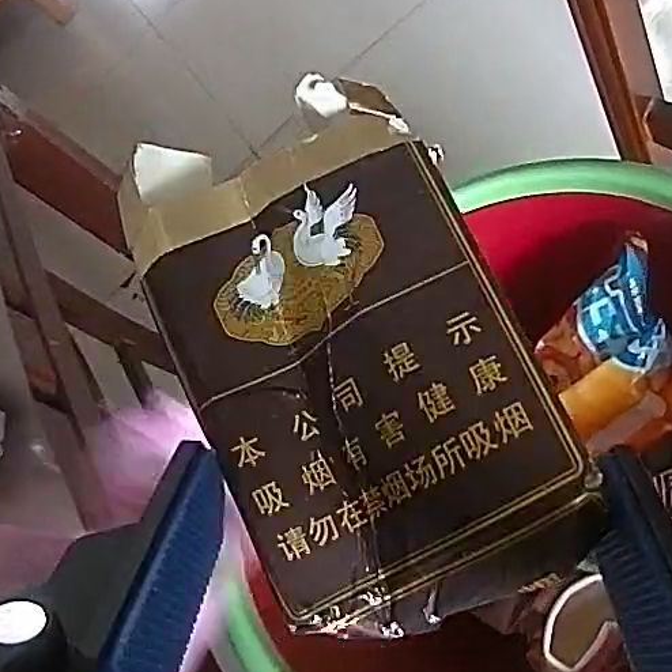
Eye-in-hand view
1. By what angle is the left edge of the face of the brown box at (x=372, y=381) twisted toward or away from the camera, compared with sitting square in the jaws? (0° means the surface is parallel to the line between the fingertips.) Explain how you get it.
Normal (right, down, forward): [-0.18, -0.24, -0.95]
Line between the fingertips: [1.00, 0.01, -0.08]
Result: 6 degrees away from the camera
